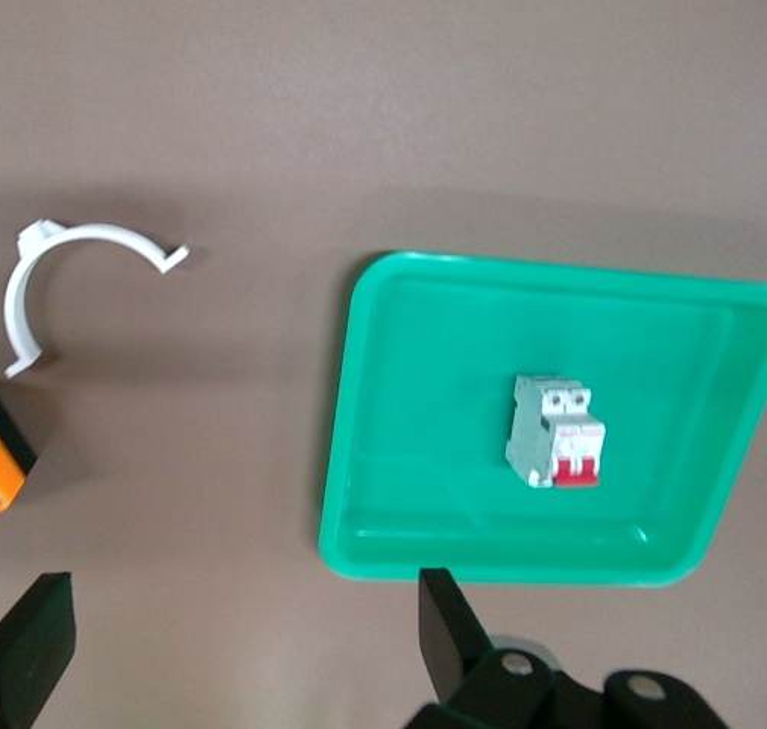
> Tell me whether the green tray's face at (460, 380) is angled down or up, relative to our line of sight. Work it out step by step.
Normal (right, down, forward): x=0.22, y=0.34, z=-0.91
Result: down
